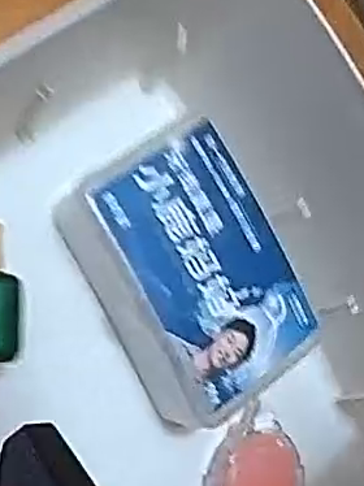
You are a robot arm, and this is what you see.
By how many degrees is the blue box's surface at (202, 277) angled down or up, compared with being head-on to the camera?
Up by 7°.
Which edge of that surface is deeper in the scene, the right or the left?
Right.
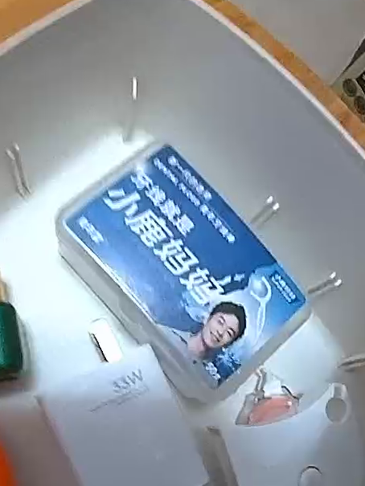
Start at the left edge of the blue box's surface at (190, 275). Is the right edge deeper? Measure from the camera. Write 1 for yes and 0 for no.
1
